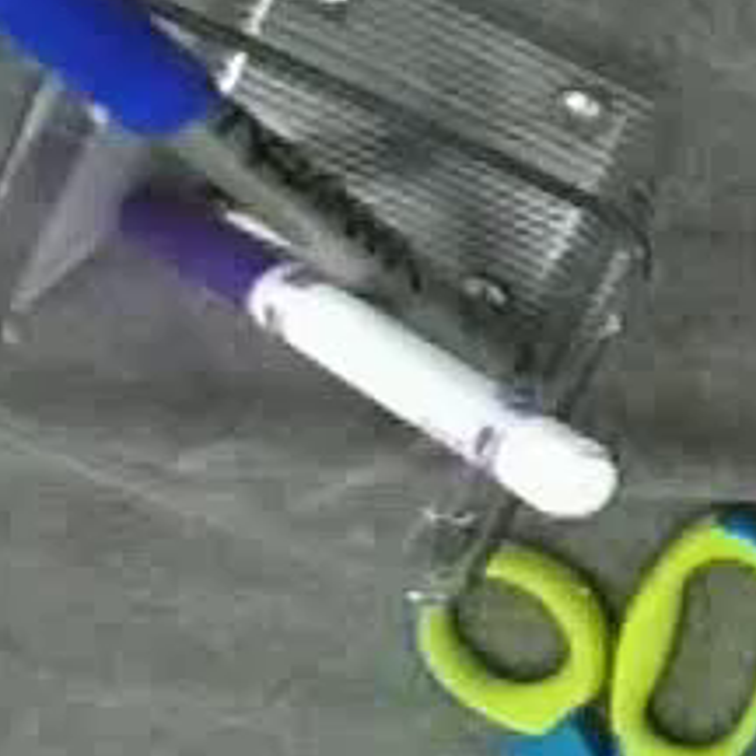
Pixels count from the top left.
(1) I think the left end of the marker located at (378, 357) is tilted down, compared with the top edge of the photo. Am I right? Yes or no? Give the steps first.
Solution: Ends: left (130, 198); right (607, 503)
Result: No
